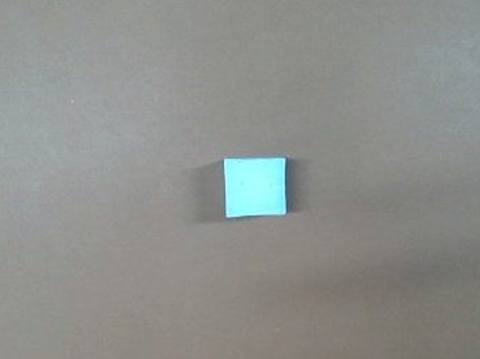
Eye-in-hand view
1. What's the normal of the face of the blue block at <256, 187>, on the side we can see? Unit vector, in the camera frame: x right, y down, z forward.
x=0.03, y=0.08, z=-1.00
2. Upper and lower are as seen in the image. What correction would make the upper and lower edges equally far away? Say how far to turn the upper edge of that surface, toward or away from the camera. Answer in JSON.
{"turn": "away", "degrees": 5}
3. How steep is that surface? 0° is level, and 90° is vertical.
3°
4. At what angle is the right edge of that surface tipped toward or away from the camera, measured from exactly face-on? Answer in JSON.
{"direction": "away", "degrees": 4}
